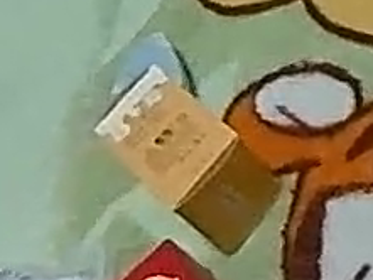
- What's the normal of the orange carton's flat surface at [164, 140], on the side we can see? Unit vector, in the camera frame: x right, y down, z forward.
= [-0.50, -0.53, -0.69]
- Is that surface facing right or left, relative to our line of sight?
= left
